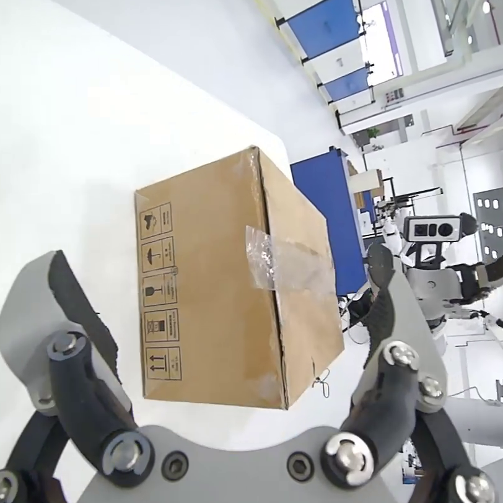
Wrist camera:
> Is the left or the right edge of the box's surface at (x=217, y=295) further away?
Left.
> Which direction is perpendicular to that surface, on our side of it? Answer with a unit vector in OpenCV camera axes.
(-0.38, -0.12, -0.92)
